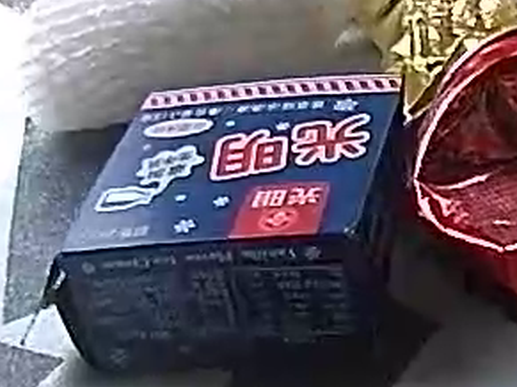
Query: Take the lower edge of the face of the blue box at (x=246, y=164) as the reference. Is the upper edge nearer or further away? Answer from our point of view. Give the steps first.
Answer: Normal (right, down, forward): (-0.16, -0.84, -0.53)
Result: Further away.
